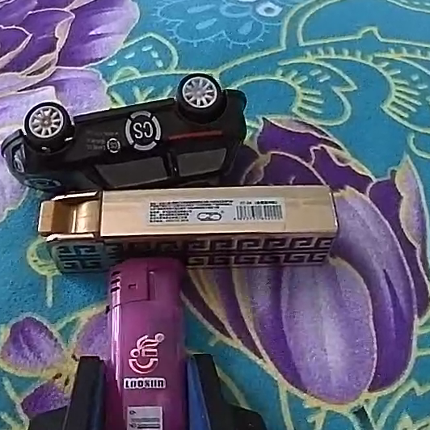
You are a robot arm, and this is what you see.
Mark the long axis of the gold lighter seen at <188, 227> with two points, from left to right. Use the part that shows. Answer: <38, 230> and <337, 225>
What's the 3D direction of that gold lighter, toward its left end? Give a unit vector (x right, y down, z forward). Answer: [-1.00, 0.01, -0.08]
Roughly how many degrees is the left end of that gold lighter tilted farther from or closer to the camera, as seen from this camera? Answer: closer by 1°
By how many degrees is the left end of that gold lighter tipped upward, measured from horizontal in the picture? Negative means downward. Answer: -1
